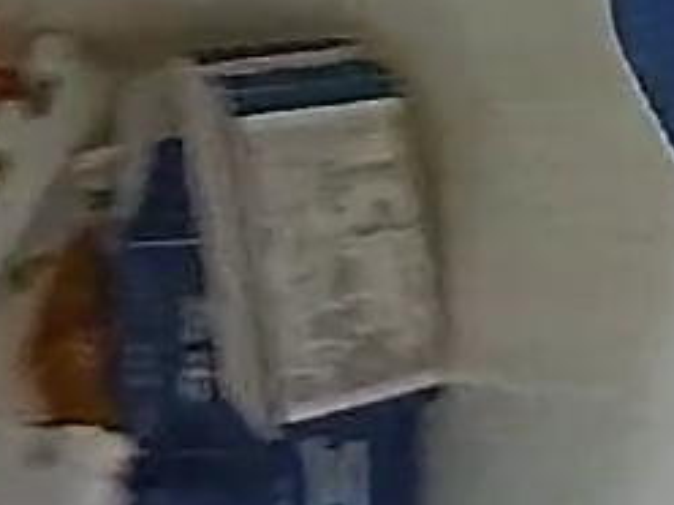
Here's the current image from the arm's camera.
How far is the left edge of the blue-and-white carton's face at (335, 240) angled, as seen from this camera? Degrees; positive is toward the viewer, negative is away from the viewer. 33
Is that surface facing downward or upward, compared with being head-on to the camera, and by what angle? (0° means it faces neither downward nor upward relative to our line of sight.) upward by 6°
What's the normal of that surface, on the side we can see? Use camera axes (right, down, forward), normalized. x=0.54, y=-0.08, z=-0.84
